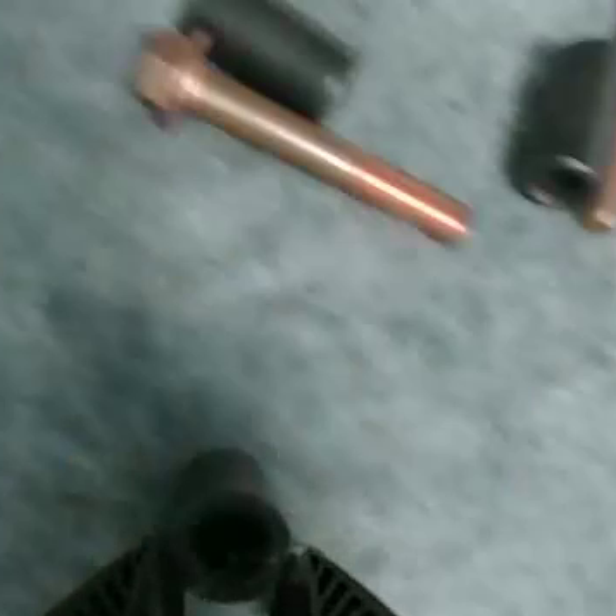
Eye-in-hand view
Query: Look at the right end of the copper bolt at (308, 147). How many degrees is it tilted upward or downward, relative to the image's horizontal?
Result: downward by 28 degrees
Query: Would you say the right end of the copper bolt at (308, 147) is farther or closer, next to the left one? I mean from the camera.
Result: farther
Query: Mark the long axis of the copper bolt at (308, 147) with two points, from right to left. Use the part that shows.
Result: (469, 232) and (139, 56)
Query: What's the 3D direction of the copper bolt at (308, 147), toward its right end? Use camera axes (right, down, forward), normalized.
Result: x=0.88, y=0.41, z=0.24
